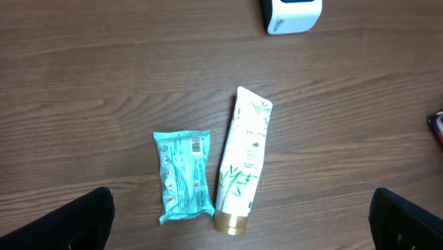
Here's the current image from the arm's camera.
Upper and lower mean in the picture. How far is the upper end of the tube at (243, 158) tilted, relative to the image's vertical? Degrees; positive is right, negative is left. 12
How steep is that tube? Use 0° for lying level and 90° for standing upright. 2 degrees.
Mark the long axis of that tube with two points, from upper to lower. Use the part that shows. (257, 89) and (227, 233)
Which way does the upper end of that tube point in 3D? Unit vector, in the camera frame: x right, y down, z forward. x=0.22, y=-0.95, z=0.20
